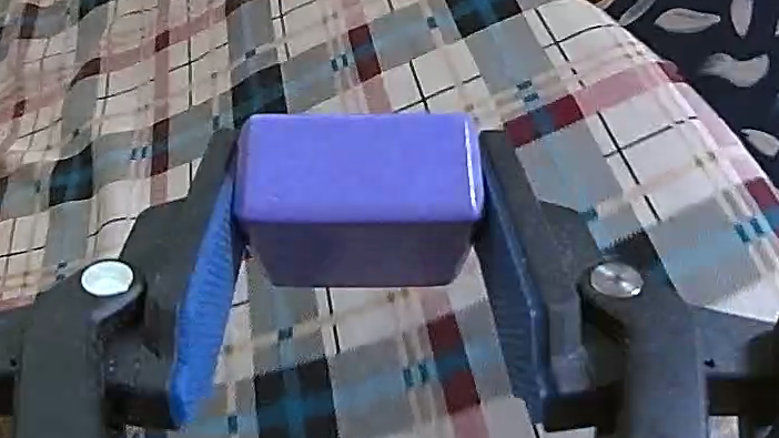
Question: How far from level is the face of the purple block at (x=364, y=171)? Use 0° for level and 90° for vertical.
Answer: 21 degrees

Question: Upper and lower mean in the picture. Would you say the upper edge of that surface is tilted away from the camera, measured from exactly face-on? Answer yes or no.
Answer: Yes

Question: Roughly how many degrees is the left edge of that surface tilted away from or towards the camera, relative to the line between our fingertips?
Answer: 2 degrees away

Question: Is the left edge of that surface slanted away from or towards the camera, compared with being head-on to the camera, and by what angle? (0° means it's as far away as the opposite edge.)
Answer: 2 degrees away

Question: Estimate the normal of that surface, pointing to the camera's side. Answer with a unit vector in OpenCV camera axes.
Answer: x=0.00, y=-0.36, z=-0.93

